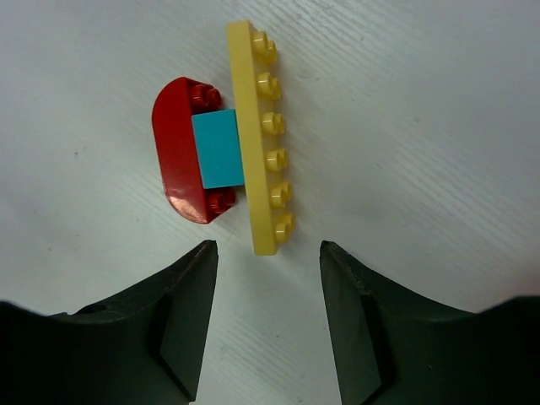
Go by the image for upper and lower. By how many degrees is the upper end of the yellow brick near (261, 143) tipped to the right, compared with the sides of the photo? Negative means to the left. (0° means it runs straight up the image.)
-7
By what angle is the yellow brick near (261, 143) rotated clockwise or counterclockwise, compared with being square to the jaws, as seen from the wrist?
CCW by 8 degrees
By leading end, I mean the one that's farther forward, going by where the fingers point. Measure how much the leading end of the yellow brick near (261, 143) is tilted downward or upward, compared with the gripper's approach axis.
Up by 53 degrees
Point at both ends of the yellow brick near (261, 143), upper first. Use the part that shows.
(246, 20) and (274, 254)
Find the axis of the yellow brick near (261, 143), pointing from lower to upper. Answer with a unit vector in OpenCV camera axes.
x=-0.11, y=-0.97, z=-0.20
